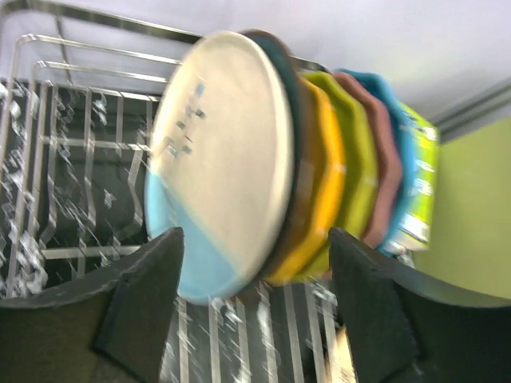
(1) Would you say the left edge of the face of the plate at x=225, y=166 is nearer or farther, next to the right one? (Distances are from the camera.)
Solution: farther
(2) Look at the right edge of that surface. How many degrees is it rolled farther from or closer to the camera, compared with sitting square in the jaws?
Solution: 50° closer
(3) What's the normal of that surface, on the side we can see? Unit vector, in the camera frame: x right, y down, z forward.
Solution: (-0.77, -0.05, -0.63)
